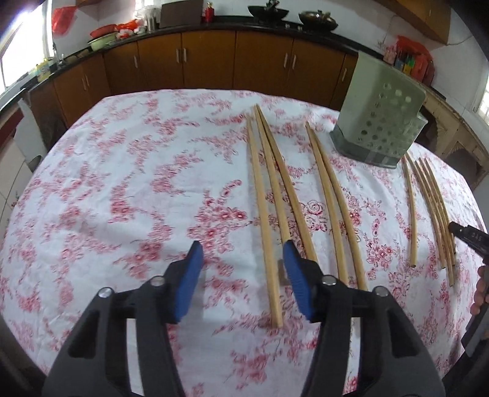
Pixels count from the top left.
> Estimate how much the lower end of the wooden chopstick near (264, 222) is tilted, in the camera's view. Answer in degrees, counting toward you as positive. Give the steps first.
Ends: lower (277, 327); upper (248, 117)
Axis, upper to lower (right, down, forward): x=0.07, y=0.81, z=-0.58
Result: 39
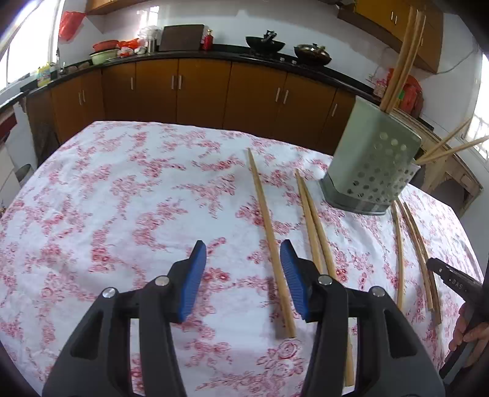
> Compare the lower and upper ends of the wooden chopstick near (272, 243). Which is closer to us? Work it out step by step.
Ends: lower (291, 337); upper (248, 148)
Axis, upper to lower (right, down, forward): x=0.11, y=0.71, z=-0.70
Result: the lower end
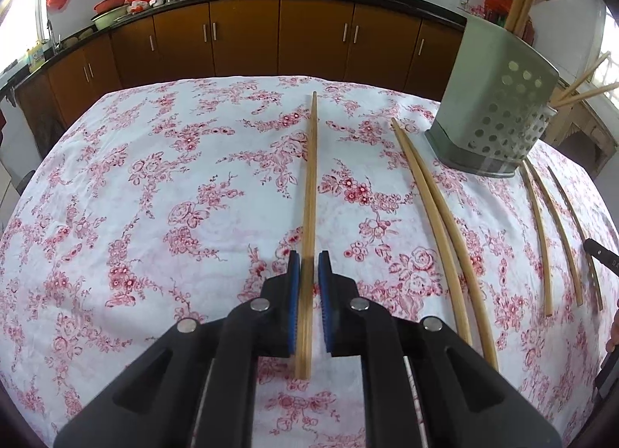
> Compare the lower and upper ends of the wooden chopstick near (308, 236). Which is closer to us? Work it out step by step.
Ends: lower (302, 379); upper (314, 91)
Axis, upper to lower (right, down, forward): x=-0.04, y=0.83, z=-0.55
Result: the lower end
